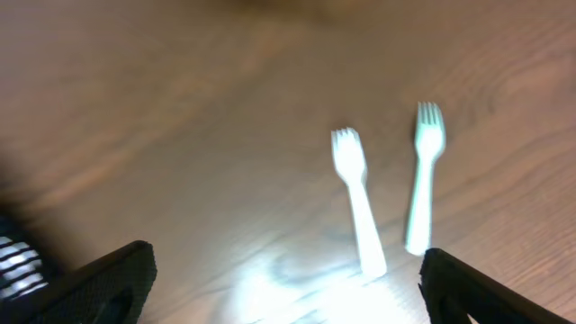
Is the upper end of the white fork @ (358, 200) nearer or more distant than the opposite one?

Nearer

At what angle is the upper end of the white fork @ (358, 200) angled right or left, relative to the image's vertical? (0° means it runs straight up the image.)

14° left

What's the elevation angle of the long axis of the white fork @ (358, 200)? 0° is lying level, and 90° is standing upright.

0°

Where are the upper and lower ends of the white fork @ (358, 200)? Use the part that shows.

(341, 129) and (377, 277)

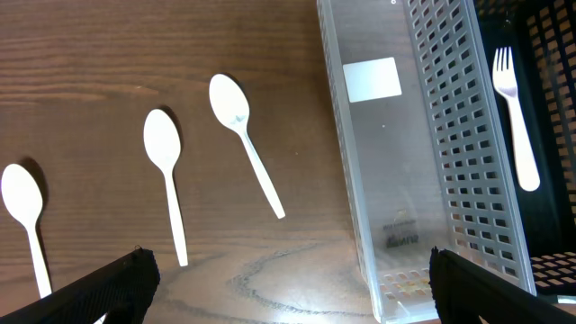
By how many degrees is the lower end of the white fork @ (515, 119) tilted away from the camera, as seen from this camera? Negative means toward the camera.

-4

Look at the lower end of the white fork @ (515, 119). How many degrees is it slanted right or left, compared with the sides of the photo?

14° right

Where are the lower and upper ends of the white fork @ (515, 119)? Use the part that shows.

(533, 191) and (497, 49)

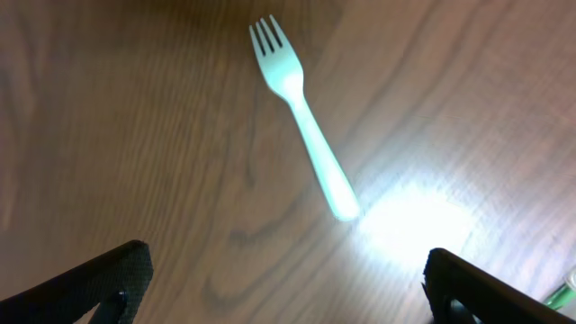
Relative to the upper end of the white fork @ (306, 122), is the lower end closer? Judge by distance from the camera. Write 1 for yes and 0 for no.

0

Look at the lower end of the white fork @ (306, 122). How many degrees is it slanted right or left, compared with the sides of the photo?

25° right

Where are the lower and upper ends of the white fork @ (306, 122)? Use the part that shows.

(350, 219) and (258, 20)

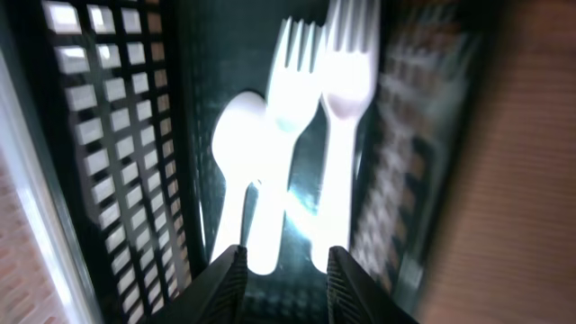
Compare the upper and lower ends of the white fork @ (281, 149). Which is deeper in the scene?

The lower end

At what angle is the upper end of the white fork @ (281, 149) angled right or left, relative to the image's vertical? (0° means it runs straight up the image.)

10° right

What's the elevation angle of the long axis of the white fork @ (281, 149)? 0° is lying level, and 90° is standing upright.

3°

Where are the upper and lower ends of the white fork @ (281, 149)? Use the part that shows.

(303, 20) and (259, 274)

